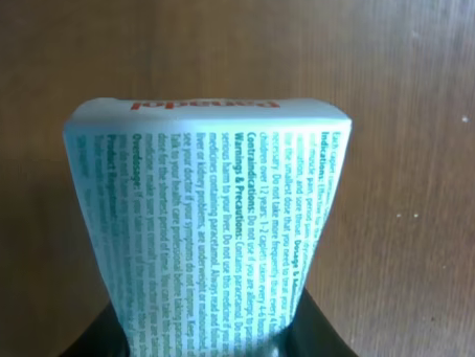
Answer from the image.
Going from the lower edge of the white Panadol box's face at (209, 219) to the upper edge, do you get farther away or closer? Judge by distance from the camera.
closer
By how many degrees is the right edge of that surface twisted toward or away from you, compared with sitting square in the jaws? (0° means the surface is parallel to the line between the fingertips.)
away from me by 1 deg
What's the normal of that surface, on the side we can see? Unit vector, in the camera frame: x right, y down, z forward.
[0.13, 0.32, -0.94]
